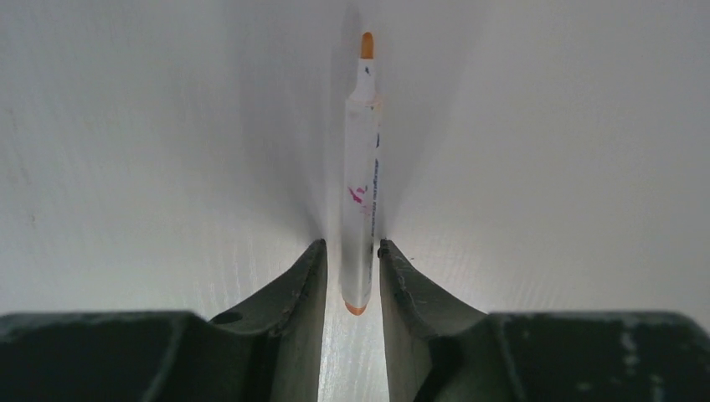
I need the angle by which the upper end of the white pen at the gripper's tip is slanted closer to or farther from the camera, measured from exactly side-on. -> 25° closer to the camera
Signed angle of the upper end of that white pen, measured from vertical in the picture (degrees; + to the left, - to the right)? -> -2
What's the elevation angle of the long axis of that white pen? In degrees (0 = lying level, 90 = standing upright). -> 3°
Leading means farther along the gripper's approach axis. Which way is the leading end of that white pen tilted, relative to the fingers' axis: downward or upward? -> upward
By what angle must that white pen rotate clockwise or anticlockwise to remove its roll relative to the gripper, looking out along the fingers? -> turn it 3° anticlockwise
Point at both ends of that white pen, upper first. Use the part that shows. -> <365, 32> and <353, 315>
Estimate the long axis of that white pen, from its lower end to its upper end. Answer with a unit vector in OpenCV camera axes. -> x=0.03, y=-0.90, z=-0.43
